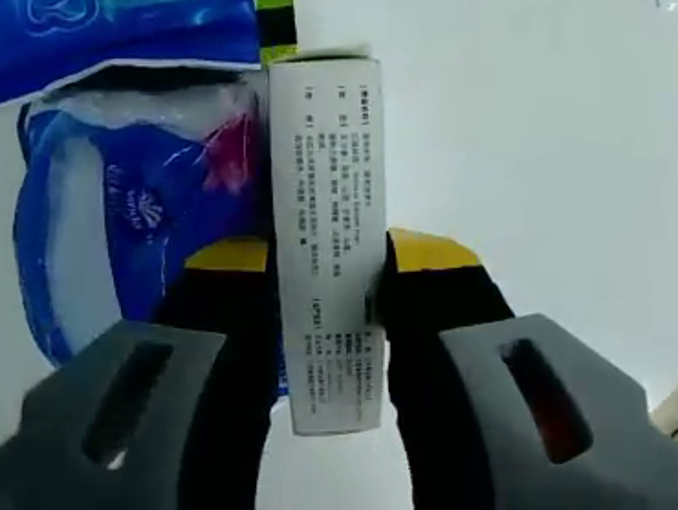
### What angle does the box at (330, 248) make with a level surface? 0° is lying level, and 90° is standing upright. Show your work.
Ends: lower (333, 433); upper (327, 56)
Axis, upper to lower (right, down, forward): (0.01, 0.95, 0.32)
Up: (0.17, 0.36, -0.92)
Result: 3°

